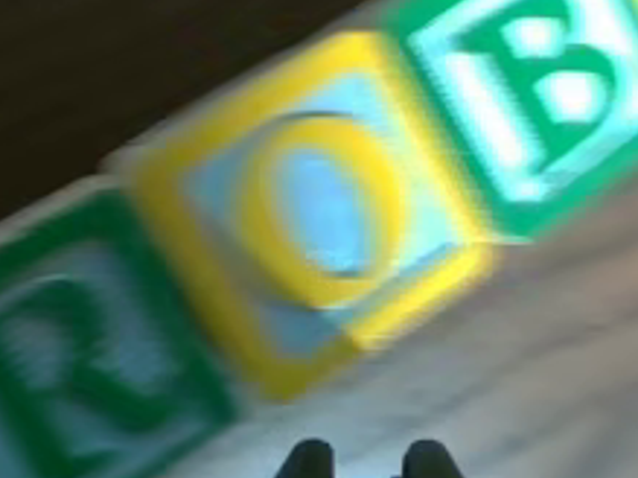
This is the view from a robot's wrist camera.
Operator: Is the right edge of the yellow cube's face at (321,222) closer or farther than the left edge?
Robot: farther
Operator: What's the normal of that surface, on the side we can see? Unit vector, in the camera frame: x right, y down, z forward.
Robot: [0.27, 0.08, -0.96]
